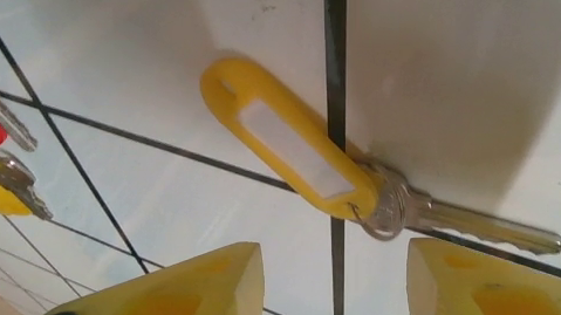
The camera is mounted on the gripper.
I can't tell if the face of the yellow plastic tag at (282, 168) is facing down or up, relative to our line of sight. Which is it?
down
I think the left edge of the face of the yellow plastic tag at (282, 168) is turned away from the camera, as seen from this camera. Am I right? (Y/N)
Y
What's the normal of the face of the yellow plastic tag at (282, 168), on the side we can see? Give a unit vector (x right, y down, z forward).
[-0.41, 0.67, -0.62]
